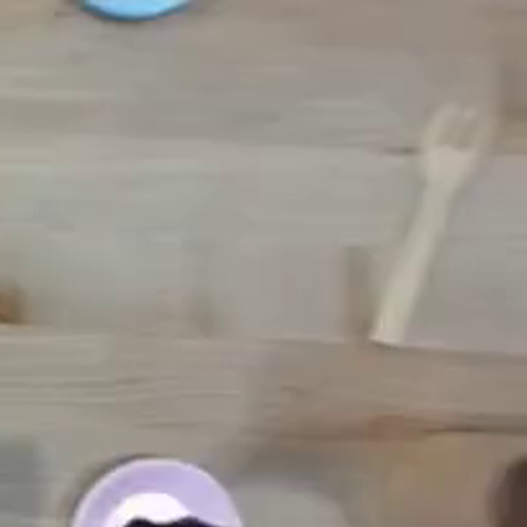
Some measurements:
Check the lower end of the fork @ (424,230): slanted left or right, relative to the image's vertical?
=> Left
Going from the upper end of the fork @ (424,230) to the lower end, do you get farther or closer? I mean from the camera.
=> Closer
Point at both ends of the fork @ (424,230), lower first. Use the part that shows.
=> (385,344) and (468,107)
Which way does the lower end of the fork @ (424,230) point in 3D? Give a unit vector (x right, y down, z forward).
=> [-0.23, 0.93, -0.29]
